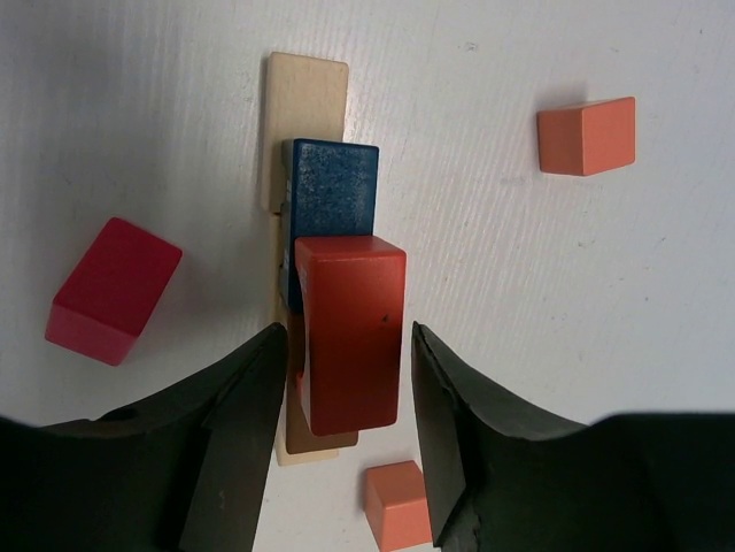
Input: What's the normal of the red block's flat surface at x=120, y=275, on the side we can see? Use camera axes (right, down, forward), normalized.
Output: (0.57, -0.42, -0.71)
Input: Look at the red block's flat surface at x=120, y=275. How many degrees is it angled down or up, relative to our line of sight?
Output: Up by 25°.
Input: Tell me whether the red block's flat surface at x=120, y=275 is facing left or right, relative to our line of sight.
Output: Right.
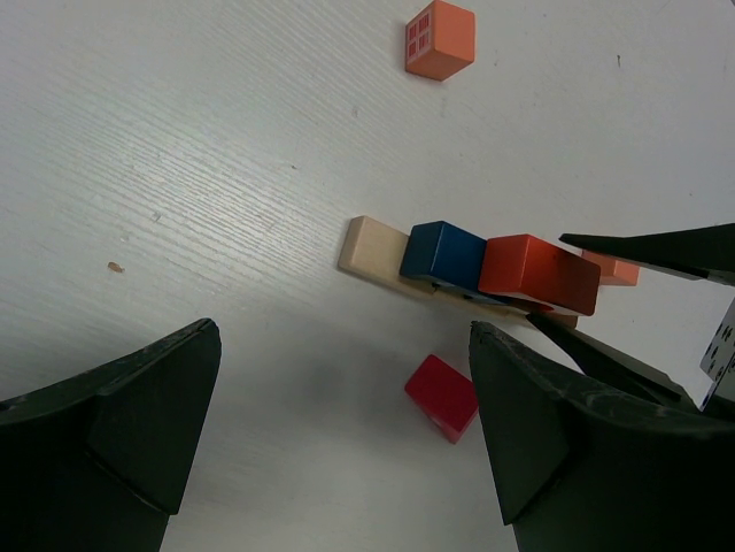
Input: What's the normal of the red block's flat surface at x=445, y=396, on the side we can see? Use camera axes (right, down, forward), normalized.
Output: (-0.11, -0.50, -0.86)
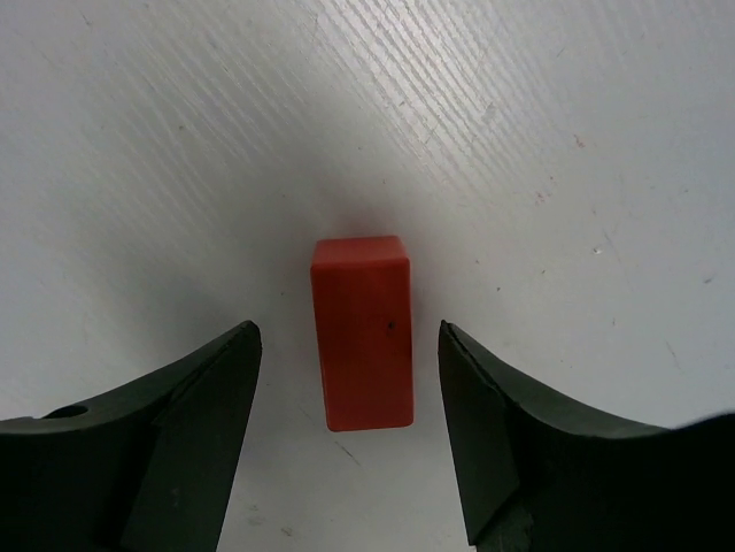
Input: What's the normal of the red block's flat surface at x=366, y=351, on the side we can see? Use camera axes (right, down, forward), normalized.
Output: (0.05, 0.33, -0.94)
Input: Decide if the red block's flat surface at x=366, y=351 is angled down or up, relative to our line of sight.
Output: Down.
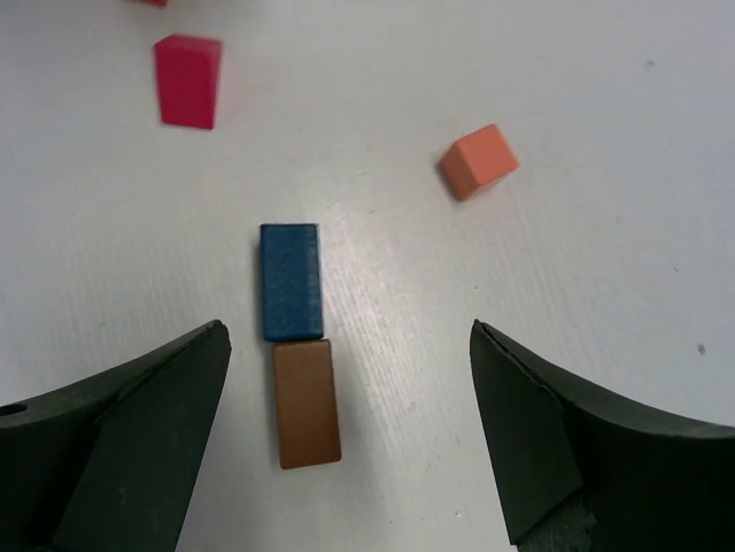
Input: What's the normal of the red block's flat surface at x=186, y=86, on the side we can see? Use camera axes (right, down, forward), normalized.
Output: (0.09, 0.60, -0.80)
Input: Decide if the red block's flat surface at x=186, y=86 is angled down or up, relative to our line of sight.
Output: Down.
